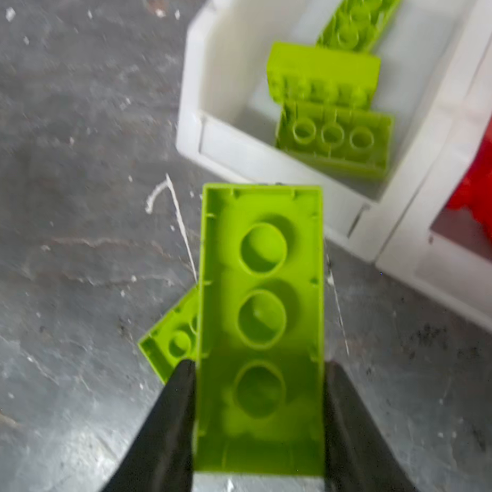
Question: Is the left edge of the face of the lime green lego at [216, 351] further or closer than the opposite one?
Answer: Further.

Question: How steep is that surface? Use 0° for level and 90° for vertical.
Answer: 8°.

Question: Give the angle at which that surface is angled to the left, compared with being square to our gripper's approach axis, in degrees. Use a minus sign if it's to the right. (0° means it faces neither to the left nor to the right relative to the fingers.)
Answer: 7

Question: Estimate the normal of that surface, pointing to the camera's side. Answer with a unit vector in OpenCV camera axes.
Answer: (-0.13, -0.02, -0.99)

